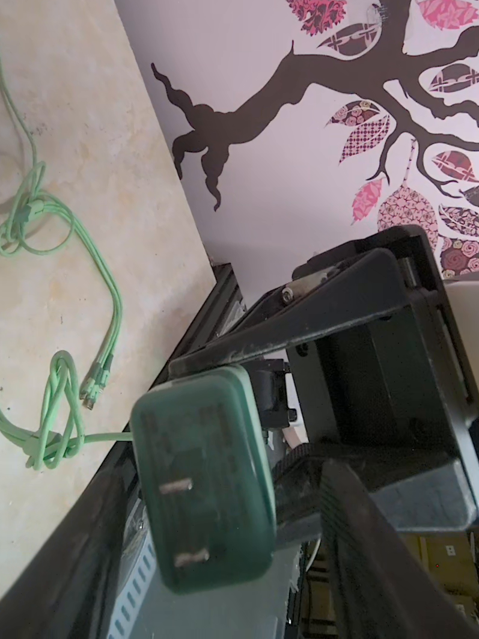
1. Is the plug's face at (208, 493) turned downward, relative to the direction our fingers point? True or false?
false
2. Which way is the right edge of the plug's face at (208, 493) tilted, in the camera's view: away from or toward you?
toward me
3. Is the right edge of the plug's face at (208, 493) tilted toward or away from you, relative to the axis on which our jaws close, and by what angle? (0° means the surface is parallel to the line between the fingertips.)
toward me by 8 degrees
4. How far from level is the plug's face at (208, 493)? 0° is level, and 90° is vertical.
73 degrees
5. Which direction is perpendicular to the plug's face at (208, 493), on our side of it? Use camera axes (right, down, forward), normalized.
[-0.08, 0.00, -1.00]
